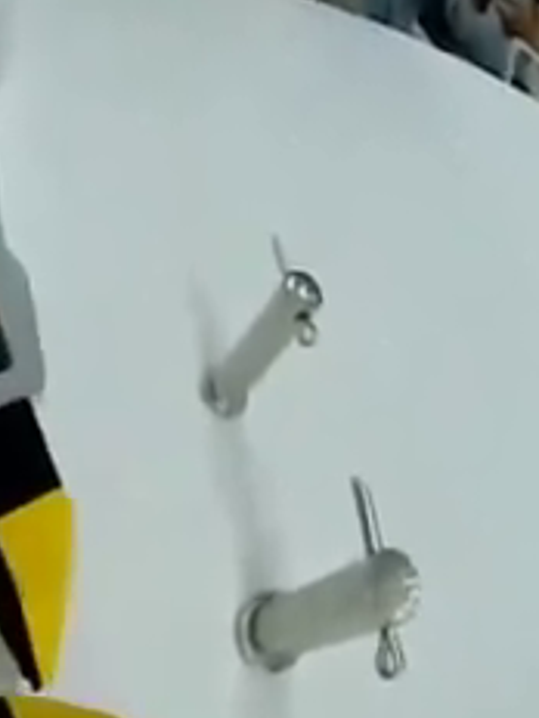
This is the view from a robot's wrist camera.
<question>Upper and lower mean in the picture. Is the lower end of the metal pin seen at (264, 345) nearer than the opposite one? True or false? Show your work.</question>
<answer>Ends: lower (209, 407); upper (316, 281)
Axis, upper to lower (right, down, forward): (-0.48, 0.51, 0.71)
Result: false</answer>
